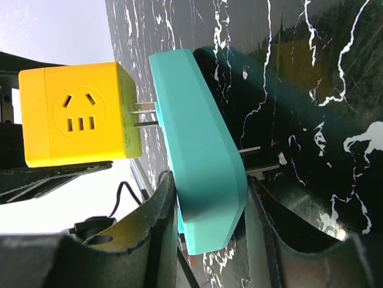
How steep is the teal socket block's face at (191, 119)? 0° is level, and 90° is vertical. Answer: 82 degrees
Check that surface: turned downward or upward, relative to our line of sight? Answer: Upward
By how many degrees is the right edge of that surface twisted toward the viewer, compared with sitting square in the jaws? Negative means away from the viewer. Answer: 2
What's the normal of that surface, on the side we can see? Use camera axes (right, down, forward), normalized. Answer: [-0.11, -0.74, -0.66]
